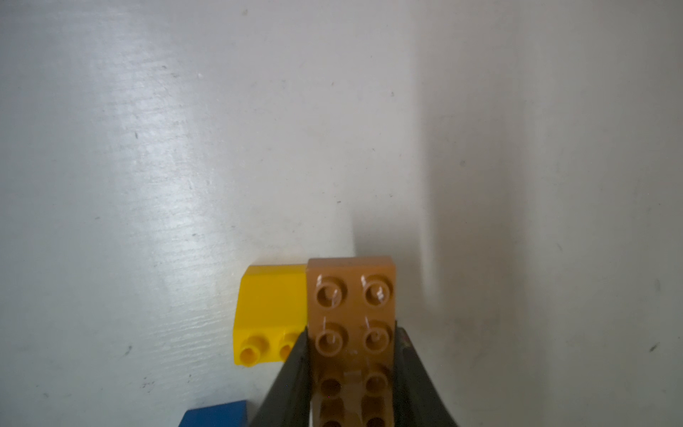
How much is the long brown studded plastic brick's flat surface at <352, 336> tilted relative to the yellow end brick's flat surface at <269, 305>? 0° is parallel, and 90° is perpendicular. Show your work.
Normal (right, down, forward): (-0.04, 0.09, -0.99)
Other normal: (0.11, -0.71, -0.69)
Result: 52 degrees
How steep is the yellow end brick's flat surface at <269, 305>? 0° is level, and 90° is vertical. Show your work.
Normal (right, down, forward): (0.11, -0.71, -0.69)
Up: (0.19, 0.18, -0.96)
Result: 56 degrees
